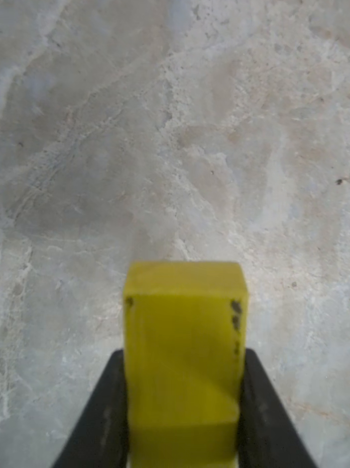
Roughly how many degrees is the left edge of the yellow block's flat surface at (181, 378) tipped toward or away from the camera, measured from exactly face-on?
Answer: away by 2 degrees
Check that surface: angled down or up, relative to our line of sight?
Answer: down
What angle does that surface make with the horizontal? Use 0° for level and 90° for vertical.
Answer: 12 degrees
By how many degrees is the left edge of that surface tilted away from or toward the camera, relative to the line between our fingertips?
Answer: away by 1 degree
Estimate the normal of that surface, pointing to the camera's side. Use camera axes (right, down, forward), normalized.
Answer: [-0.05, 0.33, -0.94]
